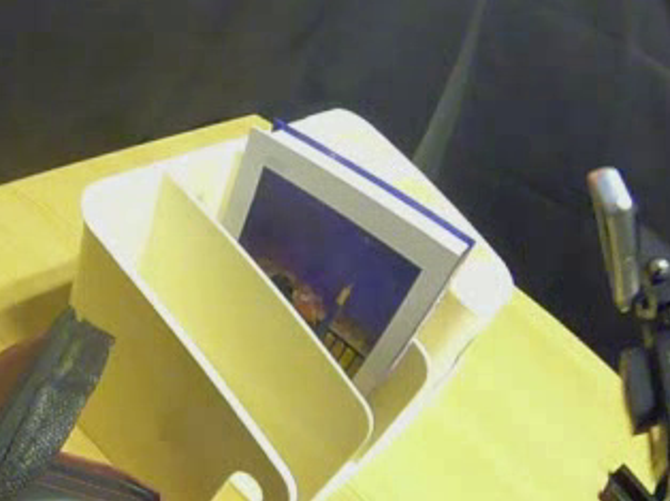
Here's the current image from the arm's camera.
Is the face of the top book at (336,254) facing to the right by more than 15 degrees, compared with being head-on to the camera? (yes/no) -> no
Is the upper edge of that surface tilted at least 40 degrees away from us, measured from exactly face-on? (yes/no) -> no
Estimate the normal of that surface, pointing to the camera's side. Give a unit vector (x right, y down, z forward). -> (-0.54, 0.27, -0.80)
